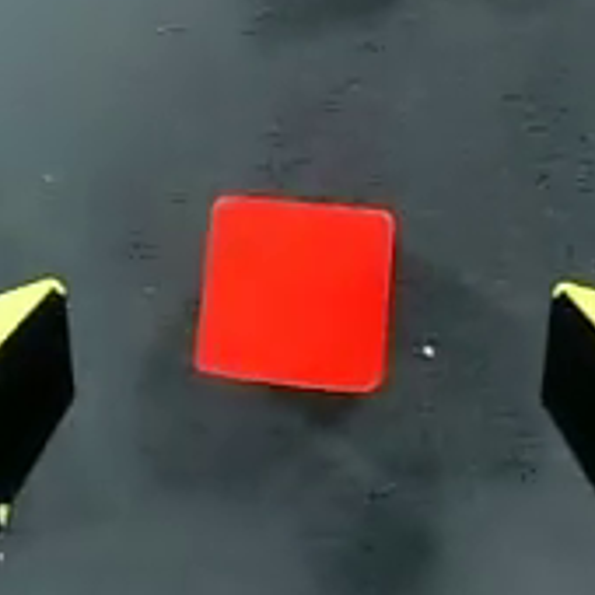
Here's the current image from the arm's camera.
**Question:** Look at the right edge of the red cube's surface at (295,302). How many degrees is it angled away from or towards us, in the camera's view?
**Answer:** Towards by 6°.

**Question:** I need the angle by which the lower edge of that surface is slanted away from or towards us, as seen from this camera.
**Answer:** Towards by 1°.

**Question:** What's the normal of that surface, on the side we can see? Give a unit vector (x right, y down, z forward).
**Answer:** (-0.11, -0.03, -0.99)

